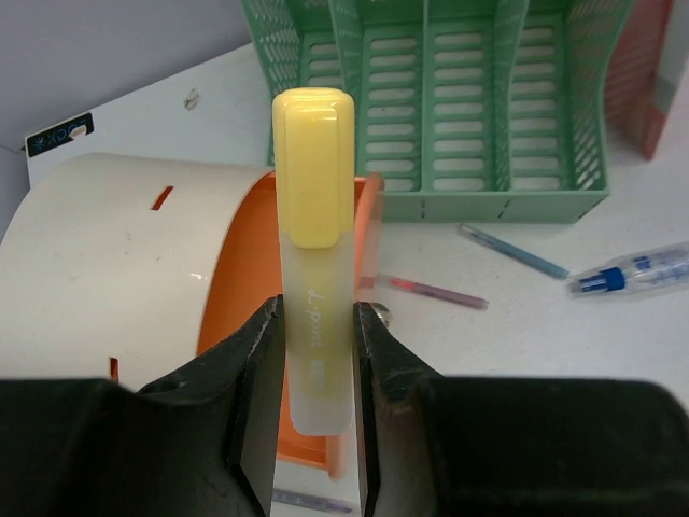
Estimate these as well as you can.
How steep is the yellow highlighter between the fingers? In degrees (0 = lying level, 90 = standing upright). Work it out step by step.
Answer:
Ends: upper x=311, y=88; lower x=320, y=435
Axis, lower to upper (right, down, forward): (0.00, -0.93, -0.37)
Up: (-0.17, -0.20, -0.97)
Result: 33°.
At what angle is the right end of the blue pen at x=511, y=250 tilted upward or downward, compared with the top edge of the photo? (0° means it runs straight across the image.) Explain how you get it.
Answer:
Ends: right x=567, y=276; left x=459, y=227
Result: 25° down.
